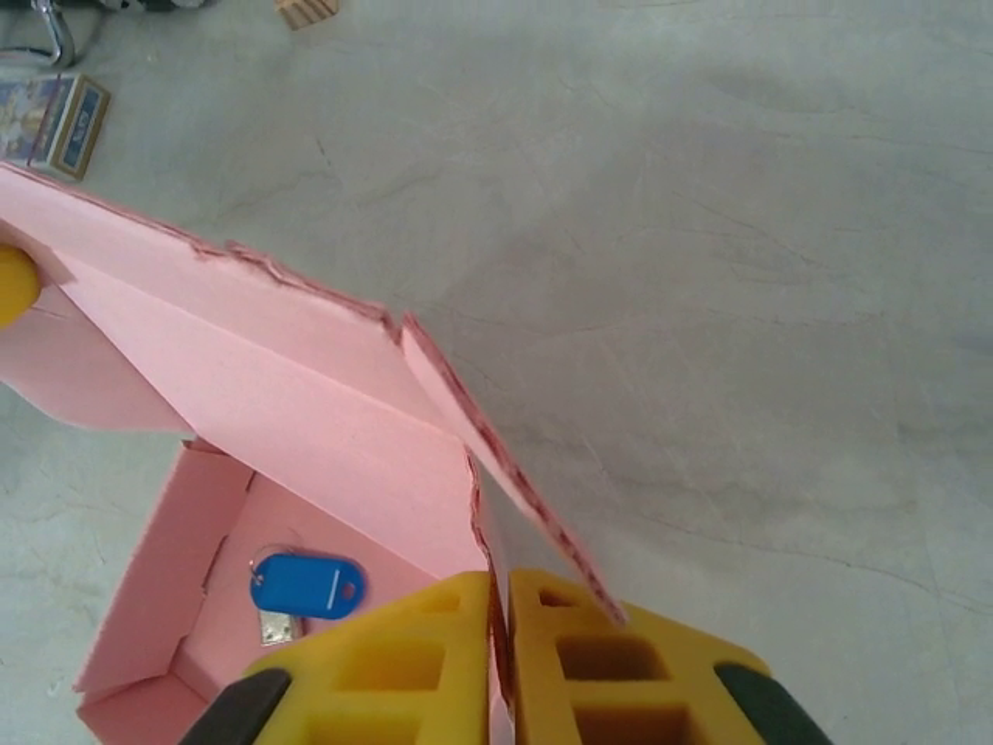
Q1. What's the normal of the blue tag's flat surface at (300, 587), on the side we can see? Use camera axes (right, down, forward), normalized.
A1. (-0.29, -0.30, -0.91)

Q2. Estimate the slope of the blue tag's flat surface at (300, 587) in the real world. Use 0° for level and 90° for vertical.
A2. 5°

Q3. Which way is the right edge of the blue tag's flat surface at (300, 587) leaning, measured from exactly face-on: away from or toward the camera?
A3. toward the camera

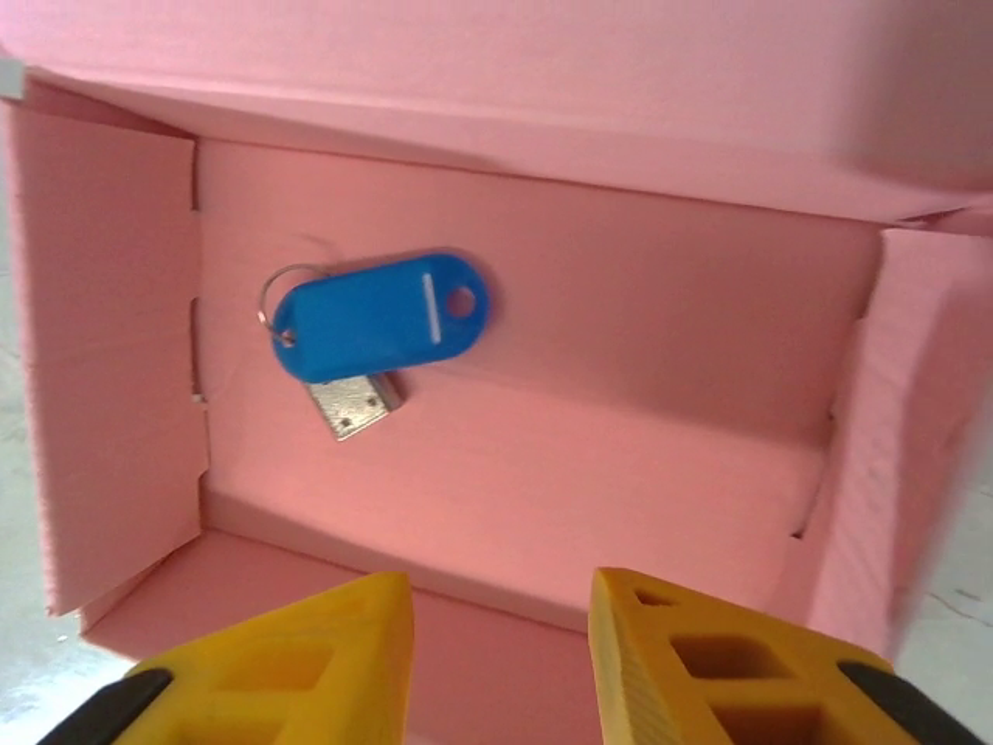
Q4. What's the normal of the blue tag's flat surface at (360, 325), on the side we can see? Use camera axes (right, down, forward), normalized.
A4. (-0.20, 0.06, -0.98)

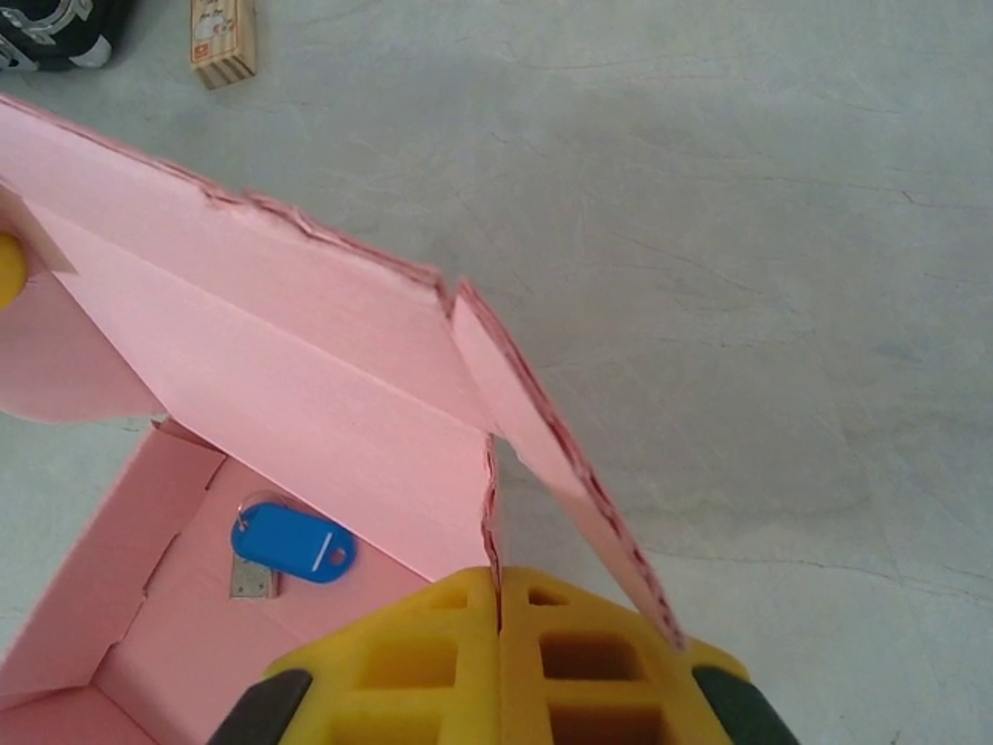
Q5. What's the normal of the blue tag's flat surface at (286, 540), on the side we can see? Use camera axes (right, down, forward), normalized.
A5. (-0.09, -0.38, -0.92)

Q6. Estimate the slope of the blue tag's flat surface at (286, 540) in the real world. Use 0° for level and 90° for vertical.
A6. 8°

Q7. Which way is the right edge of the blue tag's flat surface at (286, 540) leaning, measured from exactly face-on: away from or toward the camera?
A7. toward the camera

